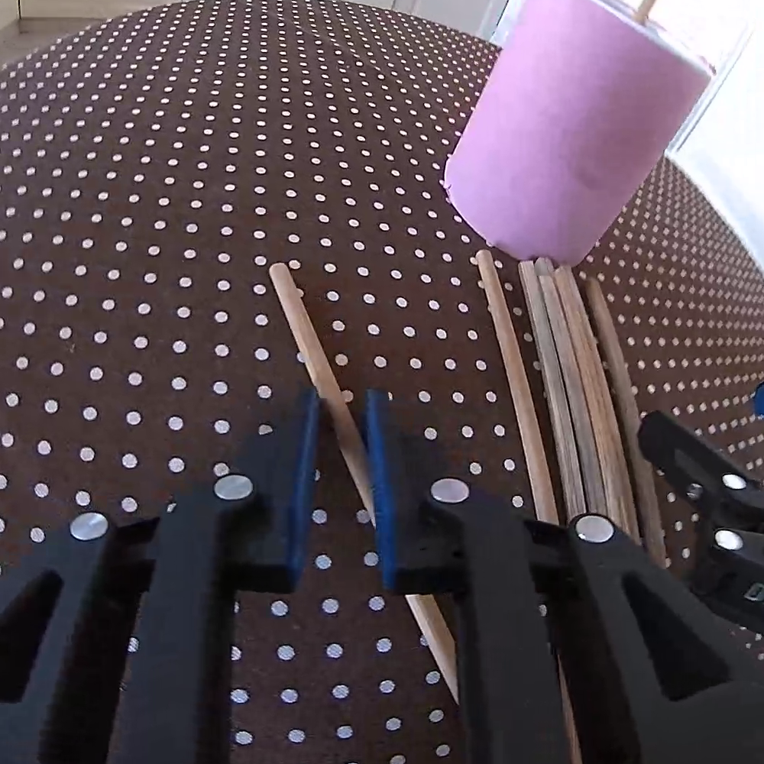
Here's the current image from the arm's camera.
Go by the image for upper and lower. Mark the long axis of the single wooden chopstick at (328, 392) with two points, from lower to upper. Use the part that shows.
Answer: (382, 520) and (277, 262)
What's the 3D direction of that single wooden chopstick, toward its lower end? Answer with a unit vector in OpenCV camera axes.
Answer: x=0.40, y=0.87, z=-0.28
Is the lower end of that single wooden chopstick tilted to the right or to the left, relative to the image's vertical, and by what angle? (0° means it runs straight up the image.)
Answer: 22 deg right
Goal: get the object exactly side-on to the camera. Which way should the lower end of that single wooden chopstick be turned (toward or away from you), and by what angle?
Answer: turn it 20 deg away from me
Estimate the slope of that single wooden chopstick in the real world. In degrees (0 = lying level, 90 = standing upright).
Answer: 2 deg
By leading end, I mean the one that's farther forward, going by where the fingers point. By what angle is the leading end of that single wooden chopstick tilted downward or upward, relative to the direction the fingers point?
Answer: 43 deg up
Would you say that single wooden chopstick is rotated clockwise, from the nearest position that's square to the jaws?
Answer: no
